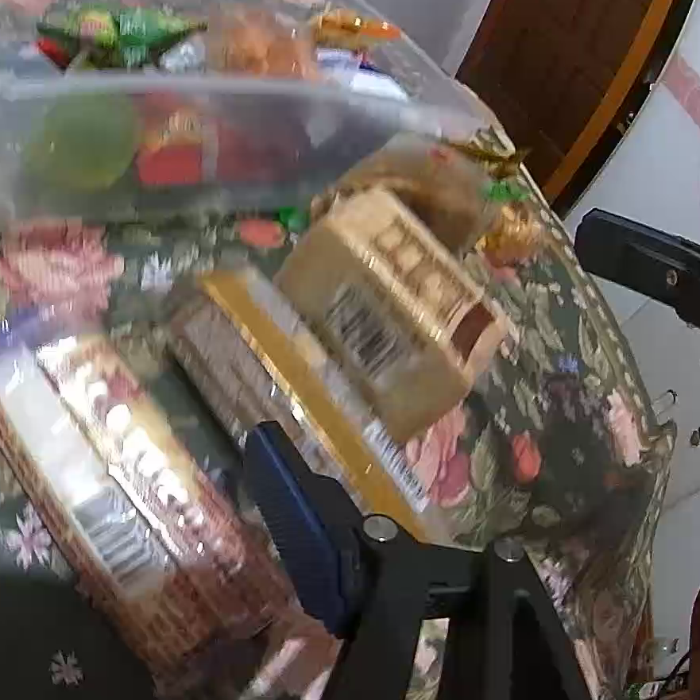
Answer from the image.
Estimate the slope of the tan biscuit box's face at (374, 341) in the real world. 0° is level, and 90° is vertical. 83 deg.
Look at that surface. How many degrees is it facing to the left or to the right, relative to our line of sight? 31 deg left.
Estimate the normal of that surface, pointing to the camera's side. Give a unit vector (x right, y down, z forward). [-0.52, 0.37, -0.77]
